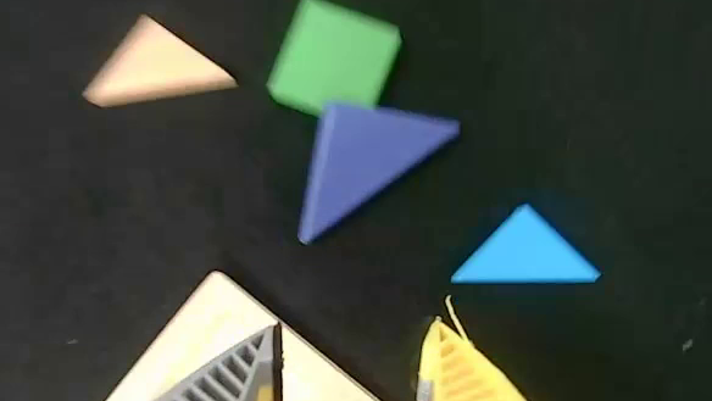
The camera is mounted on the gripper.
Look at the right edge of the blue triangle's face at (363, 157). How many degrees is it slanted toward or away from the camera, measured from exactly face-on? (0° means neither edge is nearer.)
away from the camera by 9°
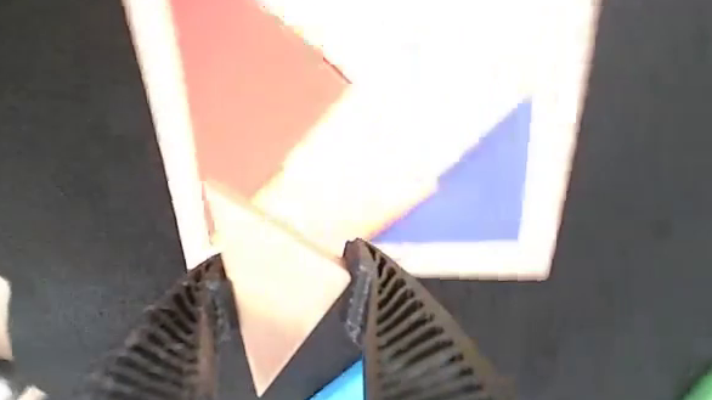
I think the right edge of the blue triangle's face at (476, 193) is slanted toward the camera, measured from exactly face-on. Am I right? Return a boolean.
false
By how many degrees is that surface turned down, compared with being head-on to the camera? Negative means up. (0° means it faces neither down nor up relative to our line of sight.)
29
